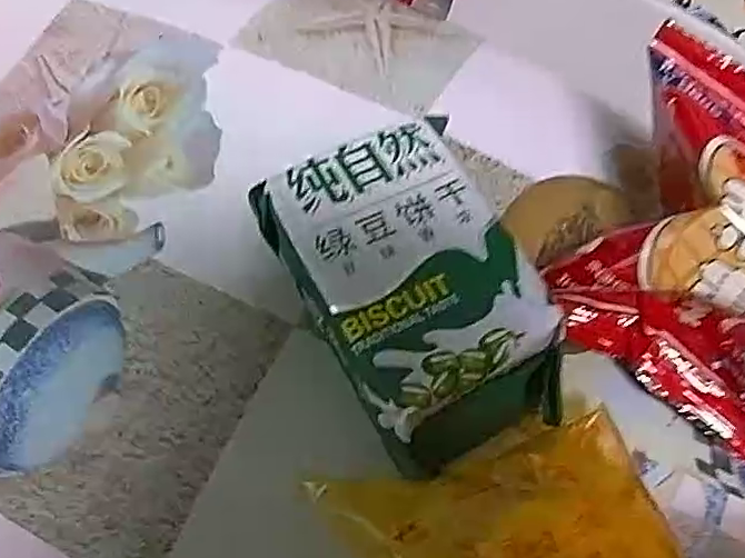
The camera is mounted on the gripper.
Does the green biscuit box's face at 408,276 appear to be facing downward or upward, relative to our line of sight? Up
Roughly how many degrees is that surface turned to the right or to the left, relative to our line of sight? Right by 4°
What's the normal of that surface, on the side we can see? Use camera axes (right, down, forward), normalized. [0.01, -0.48, -0.88]
